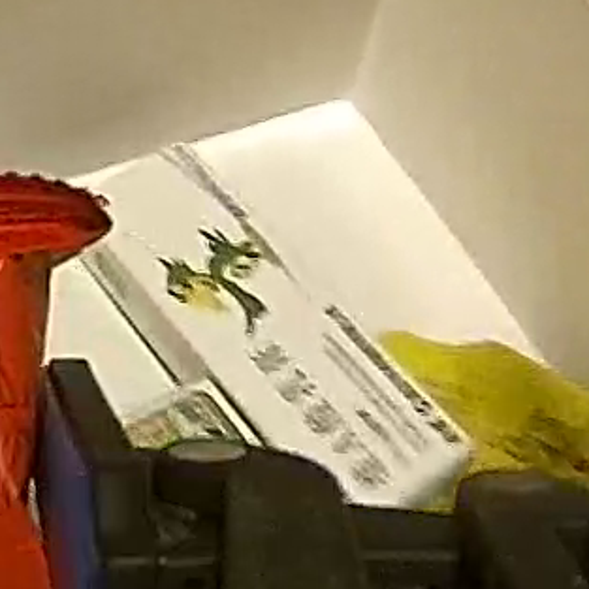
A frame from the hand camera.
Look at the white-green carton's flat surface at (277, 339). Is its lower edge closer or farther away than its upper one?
Closer.

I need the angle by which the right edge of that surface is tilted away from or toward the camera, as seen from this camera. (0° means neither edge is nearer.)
7° away.

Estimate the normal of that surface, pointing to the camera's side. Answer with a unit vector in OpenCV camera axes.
(0.10, -0.63, -0.77)

